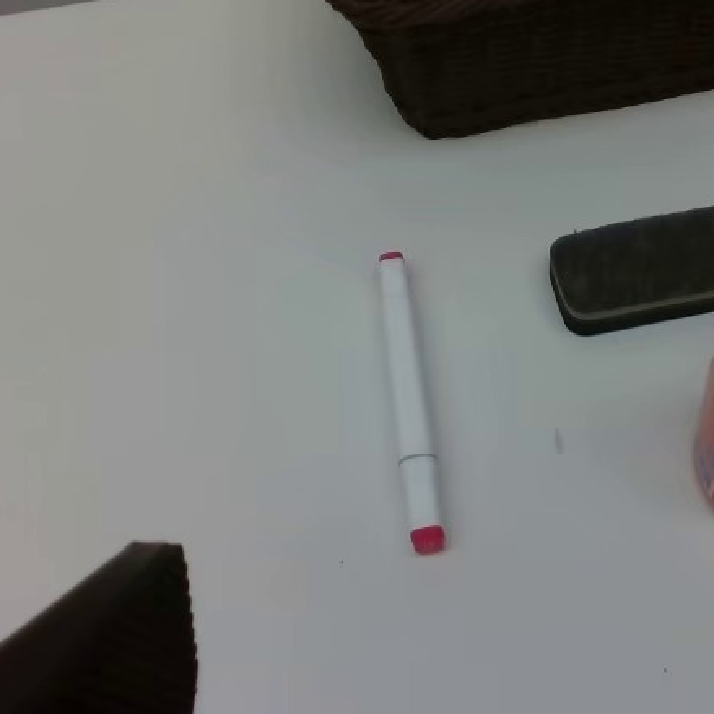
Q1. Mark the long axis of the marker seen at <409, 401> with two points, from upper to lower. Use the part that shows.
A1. <390, 252> and <428, 554>

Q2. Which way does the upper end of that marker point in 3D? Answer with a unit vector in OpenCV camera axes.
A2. (-0.07, -0.79, 0.61)

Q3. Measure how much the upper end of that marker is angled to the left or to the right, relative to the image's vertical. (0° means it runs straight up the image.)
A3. Left by 7 degrees.

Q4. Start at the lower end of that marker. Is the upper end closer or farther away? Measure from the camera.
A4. Farther away.

